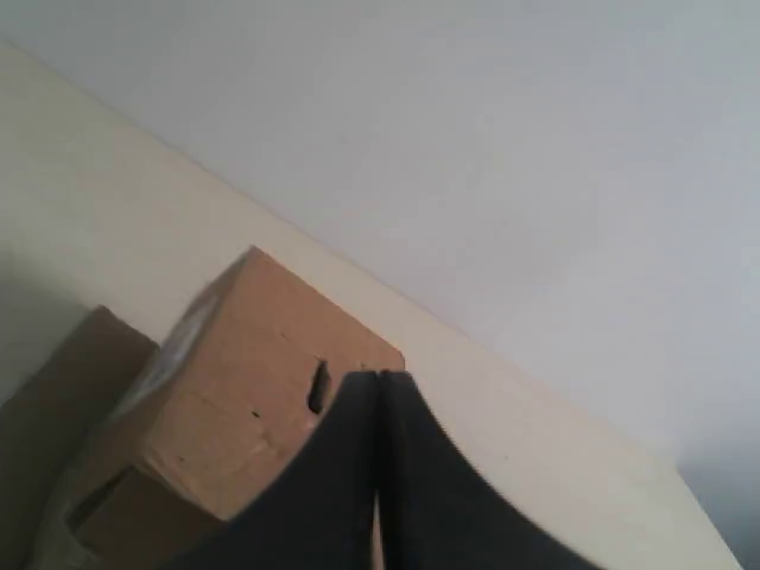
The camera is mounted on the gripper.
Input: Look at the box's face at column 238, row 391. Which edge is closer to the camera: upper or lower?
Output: the lower edge
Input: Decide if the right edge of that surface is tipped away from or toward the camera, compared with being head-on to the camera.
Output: away from the camera
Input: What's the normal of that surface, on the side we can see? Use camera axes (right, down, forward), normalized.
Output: (0.64, -0.68, -0.36)
